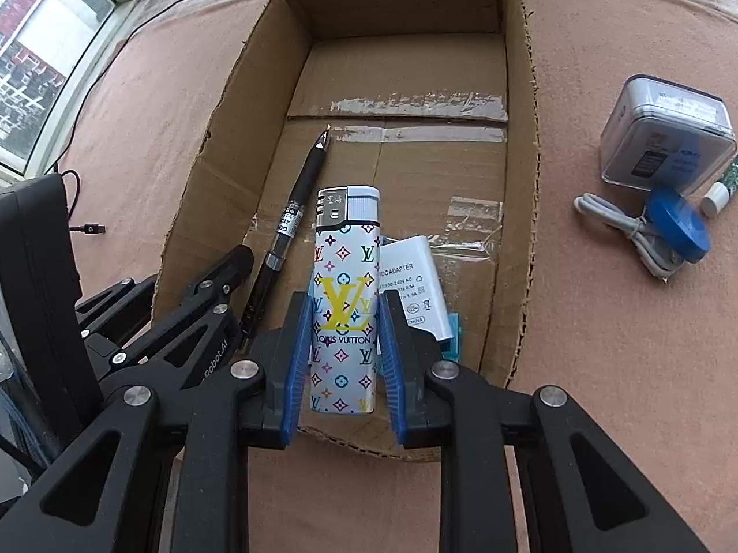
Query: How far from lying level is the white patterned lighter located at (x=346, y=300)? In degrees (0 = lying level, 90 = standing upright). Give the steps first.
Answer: Ends: upper (x=348, y=185); lower (x=343, y=414)
Axis, lower to upper (right, down, forward): x=0.01, y=-0.99, z=0.11
Up: x=-0.26, y=-0.16, z=-0.95
Result: 3°
